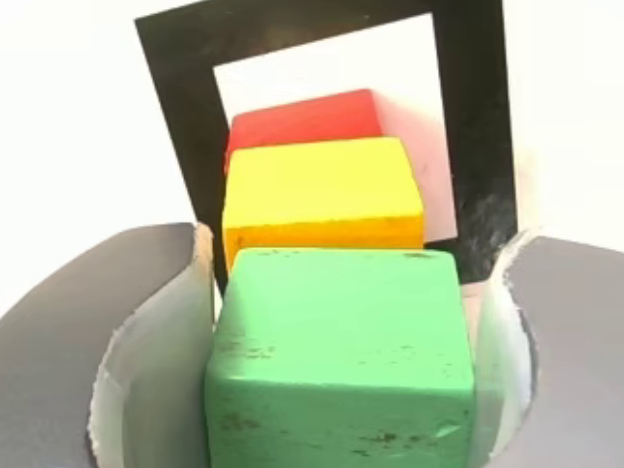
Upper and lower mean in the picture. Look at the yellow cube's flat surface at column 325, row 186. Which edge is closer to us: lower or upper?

lower

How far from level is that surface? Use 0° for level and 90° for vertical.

88°

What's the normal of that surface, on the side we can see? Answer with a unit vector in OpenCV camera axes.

[-0.05, -0.87, -0.50]

